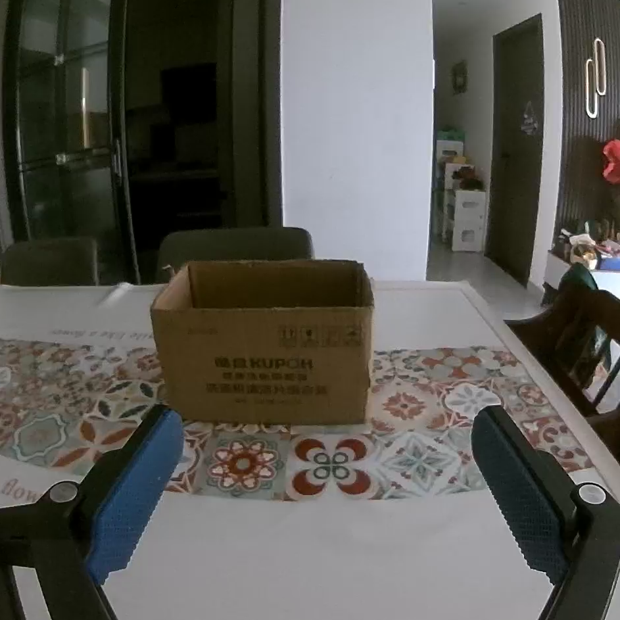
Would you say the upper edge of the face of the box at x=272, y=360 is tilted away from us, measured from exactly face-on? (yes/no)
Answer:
no
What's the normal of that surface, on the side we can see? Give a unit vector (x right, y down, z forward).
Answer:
(-0.03, 0.44, -0.90)
